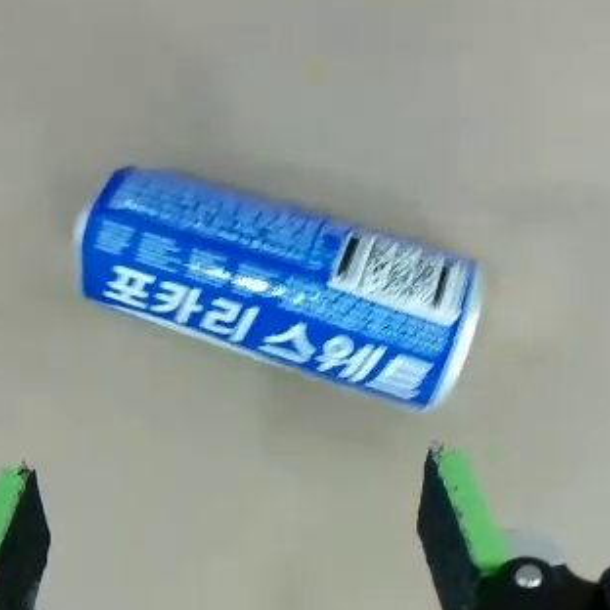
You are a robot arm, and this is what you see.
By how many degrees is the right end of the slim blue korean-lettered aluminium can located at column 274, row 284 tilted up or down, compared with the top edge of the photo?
Down by 19°
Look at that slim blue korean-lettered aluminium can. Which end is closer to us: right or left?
Right
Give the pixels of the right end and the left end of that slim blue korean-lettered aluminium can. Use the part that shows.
column 468, row 350 and column 80, row 217
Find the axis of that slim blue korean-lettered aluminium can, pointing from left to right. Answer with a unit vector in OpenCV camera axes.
(0.94, 0.33, -0.08)
